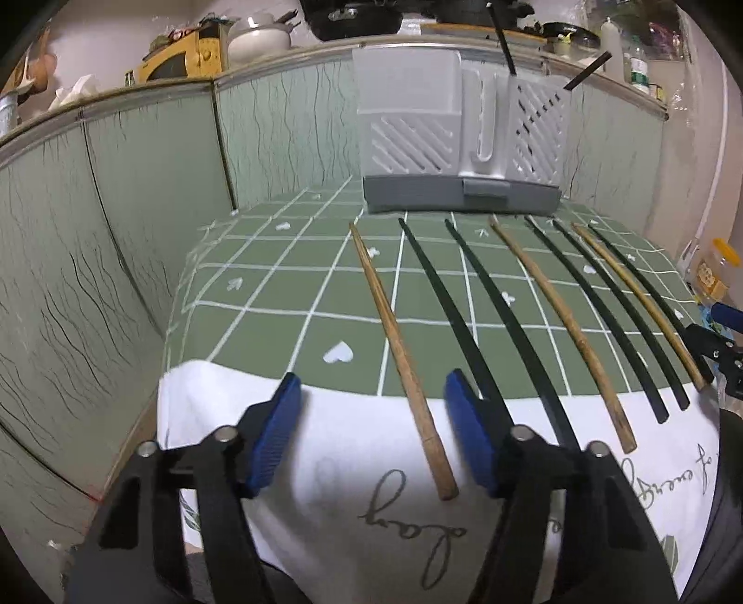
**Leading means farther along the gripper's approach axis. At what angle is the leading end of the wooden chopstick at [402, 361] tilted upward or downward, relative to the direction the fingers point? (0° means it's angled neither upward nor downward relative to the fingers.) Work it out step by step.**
Ends: upper [352, 223]; lower [450, 499]
Axis, lower to upper (right, down, forward): (-0.19, -0.61, 0.77)
Fingers: (-0.01, -0.24, 0.97)
Result: Up by 24 degrees

